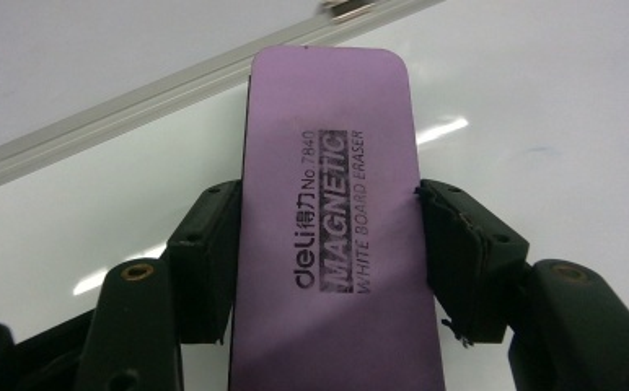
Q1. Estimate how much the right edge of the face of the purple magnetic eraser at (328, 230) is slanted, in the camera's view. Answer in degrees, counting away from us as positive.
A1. 7

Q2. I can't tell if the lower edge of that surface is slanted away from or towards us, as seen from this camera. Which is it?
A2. Towards

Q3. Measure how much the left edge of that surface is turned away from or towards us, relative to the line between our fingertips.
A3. Towards by 1°

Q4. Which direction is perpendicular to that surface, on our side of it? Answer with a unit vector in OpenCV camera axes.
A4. (0.07, -0.35, -0.93)

